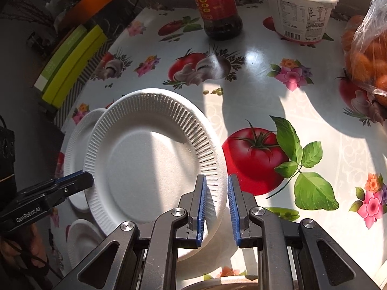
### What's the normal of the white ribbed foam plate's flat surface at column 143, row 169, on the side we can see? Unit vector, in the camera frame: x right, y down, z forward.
(-0.33, -0.15, -0.93)

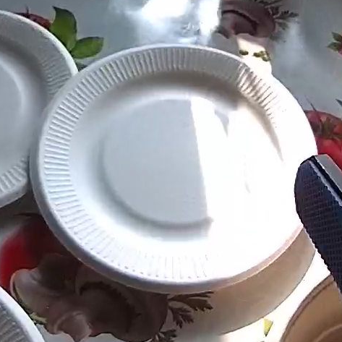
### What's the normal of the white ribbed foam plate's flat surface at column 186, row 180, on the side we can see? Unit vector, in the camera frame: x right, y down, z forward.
(0.11, -0.49, -0.87)

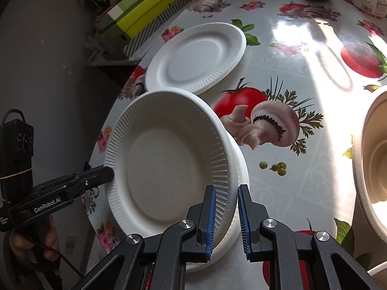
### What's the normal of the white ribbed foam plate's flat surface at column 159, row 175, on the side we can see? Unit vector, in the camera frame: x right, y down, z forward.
(-0.49, -0.10, -0.87)

